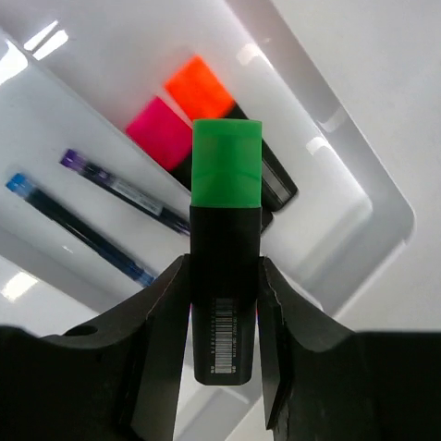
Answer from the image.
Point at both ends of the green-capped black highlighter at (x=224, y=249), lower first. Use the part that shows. (x=220, y=385) and (x=227, y=119)
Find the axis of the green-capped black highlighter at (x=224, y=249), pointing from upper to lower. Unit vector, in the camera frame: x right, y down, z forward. x=-0.02, y=0.98, z=0.18
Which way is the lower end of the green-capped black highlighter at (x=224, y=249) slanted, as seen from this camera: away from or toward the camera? away
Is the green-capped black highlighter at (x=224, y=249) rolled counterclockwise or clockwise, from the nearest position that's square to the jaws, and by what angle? clockwise by 2°
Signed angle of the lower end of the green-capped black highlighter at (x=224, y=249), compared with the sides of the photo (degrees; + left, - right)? 1
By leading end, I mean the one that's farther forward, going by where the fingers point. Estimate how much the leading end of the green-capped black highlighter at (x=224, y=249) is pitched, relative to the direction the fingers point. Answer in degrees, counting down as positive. -50
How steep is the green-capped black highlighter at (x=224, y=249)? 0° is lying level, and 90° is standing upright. 3°
